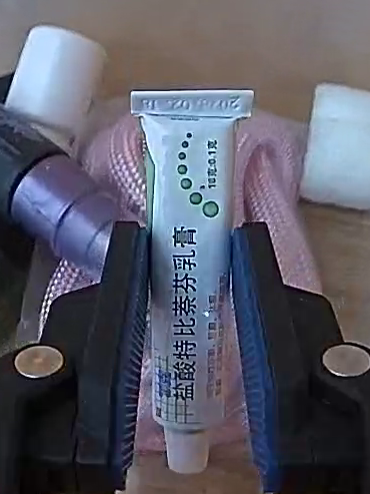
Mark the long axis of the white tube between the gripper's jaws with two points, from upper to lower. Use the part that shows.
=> (191, 90) and (187, 473)
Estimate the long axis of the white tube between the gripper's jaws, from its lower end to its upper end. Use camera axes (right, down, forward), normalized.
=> (0.01, -0.95, -0.30)
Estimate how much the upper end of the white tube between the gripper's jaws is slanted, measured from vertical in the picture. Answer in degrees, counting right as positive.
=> 1
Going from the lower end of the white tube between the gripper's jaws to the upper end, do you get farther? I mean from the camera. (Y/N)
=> N
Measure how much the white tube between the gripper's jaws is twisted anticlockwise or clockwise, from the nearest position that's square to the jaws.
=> 0°
